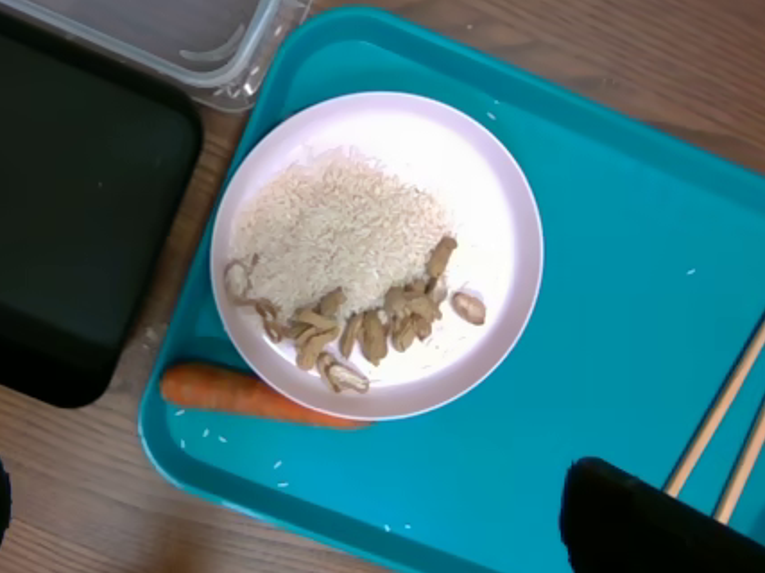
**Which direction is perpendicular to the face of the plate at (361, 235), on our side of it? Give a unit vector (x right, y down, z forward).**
x=0.17, y=0.15, z=-0.97

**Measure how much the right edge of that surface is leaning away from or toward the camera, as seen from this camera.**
8° away.

